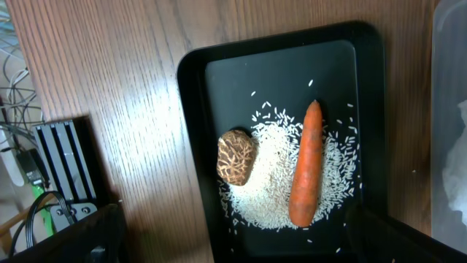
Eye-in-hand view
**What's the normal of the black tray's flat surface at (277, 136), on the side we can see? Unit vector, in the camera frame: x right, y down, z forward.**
x=-0.14, y=0.23, z=-0.96

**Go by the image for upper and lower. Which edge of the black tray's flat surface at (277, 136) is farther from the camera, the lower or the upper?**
lower

